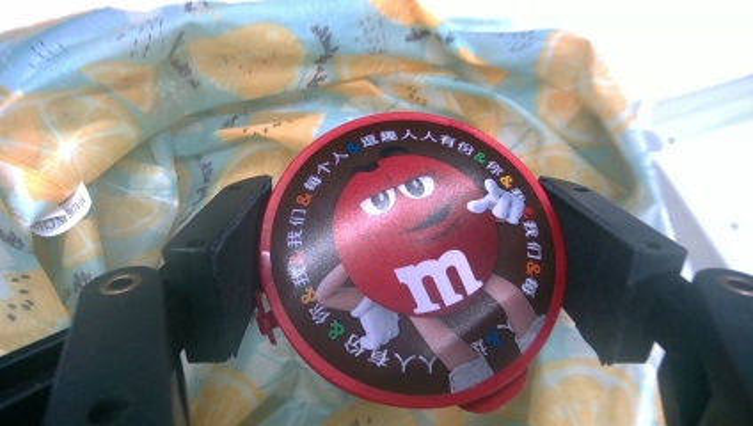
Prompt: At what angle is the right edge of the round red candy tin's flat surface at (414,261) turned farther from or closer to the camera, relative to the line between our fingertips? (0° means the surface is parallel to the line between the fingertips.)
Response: Farther from the camera by 4 deg

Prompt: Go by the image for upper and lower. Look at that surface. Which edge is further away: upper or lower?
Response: The upper edge

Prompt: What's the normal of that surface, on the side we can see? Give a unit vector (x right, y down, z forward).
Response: x=0.06, y=-0.41, z=-0.91

